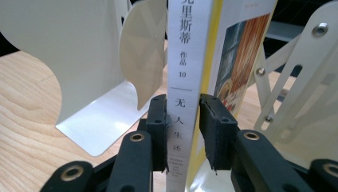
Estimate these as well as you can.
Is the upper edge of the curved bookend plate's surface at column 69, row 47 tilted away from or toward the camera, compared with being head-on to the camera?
Toward
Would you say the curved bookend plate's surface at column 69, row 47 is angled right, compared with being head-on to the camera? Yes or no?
Yes
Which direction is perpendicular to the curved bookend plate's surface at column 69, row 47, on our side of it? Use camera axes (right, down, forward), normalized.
(0.84, 0.38, -0.40)
